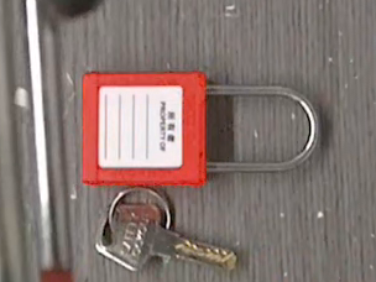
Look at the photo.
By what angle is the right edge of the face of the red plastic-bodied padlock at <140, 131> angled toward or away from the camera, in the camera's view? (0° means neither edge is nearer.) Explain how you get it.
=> Normal (right, down, forward): (-0.05, -0.01, -1.00)
Result: Toward by 6 deg
